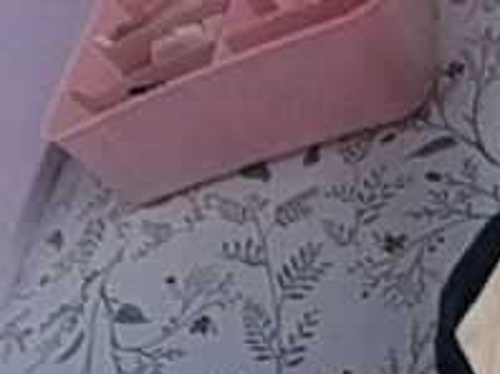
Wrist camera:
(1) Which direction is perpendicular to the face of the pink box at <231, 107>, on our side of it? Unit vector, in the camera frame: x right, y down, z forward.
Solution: (-0.06, 0.76, -0.65)
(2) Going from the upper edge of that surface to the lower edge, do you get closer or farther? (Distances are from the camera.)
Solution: Farther
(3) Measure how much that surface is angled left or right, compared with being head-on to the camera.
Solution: Left by 6°
